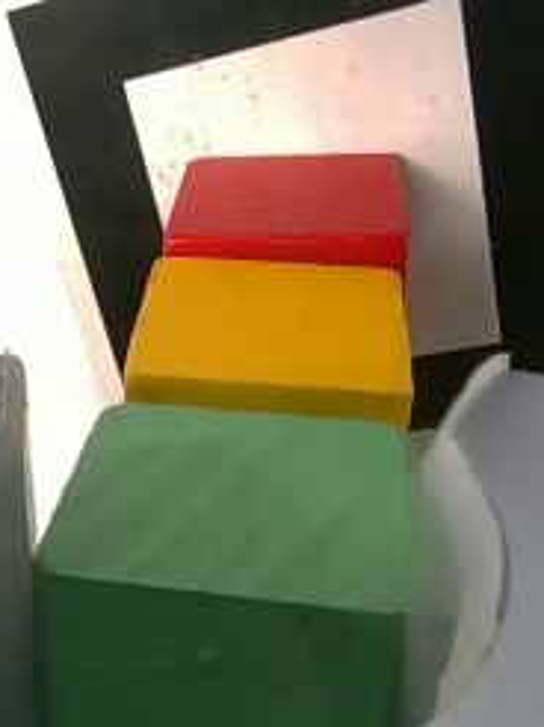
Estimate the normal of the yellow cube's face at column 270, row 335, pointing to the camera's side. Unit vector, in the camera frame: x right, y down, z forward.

[0.04, -0.85, -0.53]

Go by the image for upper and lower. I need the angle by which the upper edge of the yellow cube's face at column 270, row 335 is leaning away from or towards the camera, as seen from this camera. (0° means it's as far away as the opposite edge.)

59 deg away from the camera

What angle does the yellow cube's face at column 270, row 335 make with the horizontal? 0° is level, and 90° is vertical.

87 deg

